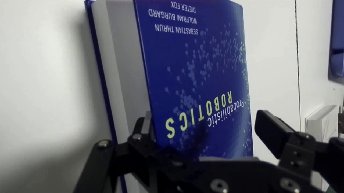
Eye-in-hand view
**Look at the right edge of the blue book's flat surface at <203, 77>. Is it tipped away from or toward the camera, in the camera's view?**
away

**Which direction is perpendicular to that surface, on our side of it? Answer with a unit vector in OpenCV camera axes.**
(0.72, -0.02, -0.70)

